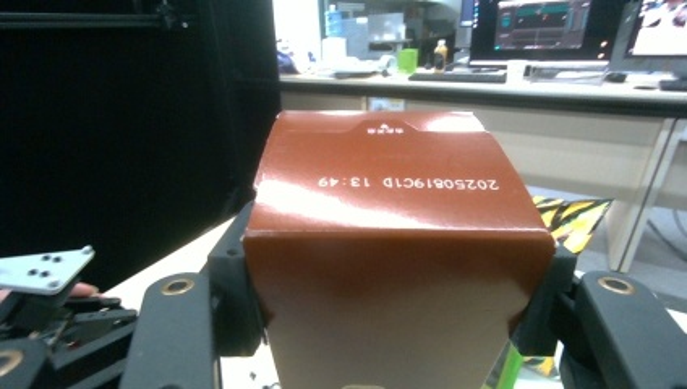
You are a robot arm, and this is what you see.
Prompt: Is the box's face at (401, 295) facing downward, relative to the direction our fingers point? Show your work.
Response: Normal (right, down, forward): (-0.01, 0.58, -0.82)
Fingers: (0.00, -0.31, 0.95)
Result: yes

